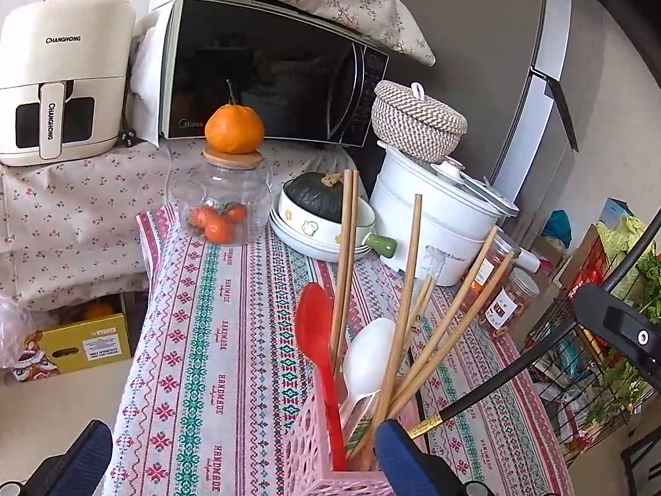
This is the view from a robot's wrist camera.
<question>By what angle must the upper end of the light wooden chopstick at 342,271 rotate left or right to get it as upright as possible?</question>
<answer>Turn it right by 20 degrees.</answer>
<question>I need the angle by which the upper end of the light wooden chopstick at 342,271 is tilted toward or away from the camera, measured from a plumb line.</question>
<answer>Away from the camera by 24 degrees.</answer>
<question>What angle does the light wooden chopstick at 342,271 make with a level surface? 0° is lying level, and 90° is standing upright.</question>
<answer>60 degrees.</answer>
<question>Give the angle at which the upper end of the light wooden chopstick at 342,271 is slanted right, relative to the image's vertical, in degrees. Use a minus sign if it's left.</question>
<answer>5</answer>
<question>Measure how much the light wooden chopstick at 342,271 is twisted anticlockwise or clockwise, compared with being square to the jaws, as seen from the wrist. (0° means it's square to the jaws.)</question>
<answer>Clockwise by 1 degree.</answer>
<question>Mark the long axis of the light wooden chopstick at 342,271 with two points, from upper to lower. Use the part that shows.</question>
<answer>348,170 and 330,373</answer>
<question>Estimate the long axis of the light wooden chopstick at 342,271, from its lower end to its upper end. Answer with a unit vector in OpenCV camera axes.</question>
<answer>[0.08, -1.00, -0.06]</answer>
